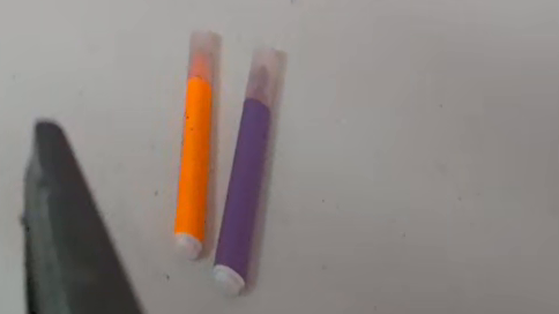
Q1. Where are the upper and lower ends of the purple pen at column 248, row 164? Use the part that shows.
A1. column 267, row 47 and column 227, row 293

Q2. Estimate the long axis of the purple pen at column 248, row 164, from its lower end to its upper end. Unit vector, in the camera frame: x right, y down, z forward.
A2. [0.19, -0.81, 0.55]

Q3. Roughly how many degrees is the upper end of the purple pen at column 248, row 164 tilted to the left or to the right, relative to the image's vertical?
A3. 9° right.

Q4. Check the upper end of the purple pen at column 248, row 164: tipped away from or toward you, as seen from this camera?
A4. Away.

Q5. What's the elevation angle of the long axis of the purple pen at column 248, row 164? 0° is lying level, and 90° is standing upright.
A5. 0°.

